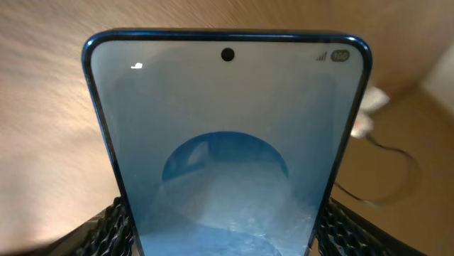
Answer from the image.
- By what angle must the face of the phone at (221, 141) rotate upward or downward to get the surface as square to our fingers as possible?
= Turn it 1° up
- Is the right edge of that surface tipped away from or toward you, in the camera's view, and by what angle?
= 2° toward
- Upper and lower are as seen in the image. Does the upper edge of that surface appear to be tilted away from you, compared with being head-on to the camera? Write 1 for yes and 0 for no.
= 0
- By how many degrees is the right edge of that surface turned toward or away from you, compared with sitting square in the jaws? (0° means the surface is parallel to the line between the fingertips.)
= 0°
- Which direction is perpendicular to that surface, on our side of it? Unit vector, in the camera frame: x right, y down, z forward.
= (0.00, 0.46, -0.89)
